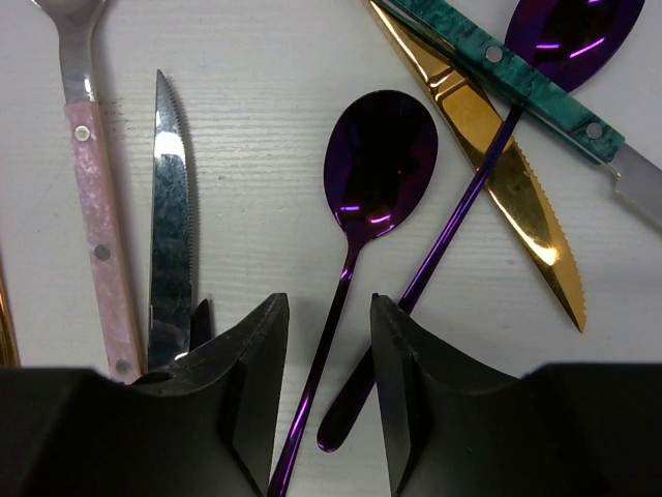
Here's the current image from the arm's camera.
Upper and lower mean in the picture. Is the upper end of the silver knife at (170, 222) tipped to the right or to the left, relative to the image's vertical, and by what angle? 1° left
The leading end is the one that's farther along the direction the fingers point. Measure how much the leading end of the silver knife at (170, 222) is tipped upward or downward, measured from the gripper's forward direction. 43° up
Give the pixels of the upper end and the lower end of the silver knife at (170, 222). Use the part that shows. (167, 71) and (174, 367)
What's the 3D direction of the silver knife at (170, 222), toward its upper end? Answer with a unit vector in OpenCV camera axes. (-0.01, -1.00, -0.04)
